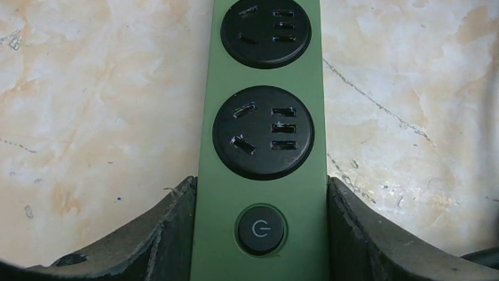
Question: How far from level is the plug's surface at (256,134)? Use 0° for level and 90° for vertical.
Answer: 1 degree

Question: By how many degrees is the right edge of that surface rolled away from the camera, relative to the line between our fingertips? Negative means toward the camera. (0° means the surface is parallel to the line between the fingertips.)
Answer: 1

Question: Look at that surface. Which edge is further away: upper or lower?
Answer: upper

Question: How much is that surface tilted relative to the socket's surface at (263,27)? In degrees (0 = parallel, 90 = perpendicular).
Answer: 1 degree

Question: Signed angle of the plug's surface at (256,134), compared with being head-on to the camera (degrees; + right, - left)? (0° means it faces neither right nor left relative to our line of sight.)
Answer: 0

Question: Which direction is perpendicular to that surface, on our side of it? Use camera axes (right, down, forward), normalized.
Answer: [-0.02, -0.38, -0.92]

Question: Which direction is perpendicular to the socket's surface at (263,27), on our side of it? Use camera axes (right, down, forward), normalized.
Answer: [-0.04, -0.37, -0.93]

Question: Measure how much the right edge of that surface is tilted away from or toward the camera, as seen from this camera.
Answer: 1 degree toward

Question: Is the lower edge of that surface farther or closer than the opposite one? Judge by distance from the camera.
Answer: closer

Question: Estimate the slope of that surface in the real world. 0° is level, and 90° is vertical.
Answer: 2 degrees

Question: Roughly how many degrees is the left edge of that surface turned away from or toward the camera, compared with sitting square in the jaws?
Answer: 1 degree away

